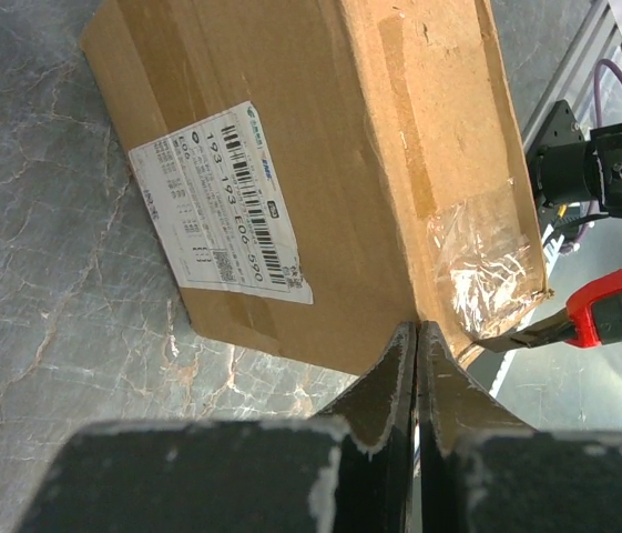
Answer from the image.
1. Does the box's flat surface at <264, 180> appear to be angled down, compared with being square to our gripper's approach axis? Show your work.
Normal (right, down, forward): x=-0.77, y=0.34, z=-0.54
Fingers: x=0.14, y=-0.77, z=0.62
Result: nope
